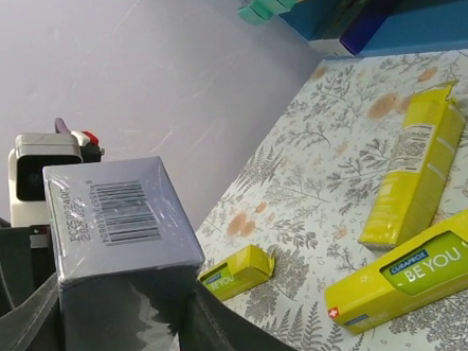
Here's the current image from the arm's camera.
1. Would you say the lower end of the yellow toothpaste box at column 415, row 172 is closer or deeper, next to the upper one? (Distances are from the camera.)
Closer
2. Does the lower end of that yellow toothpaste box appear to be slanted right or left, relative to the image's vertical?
Left
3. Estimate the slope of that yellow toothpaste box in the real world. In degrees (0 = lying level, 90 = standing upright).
0 deg
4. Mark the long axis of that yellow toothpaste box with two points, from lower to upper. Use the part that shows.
column 386, row 254 and column 448, row 81
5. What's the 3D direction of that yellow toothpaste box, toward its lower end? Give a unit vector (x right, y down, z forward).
x=-0.37, y=0.82, z=-0.43
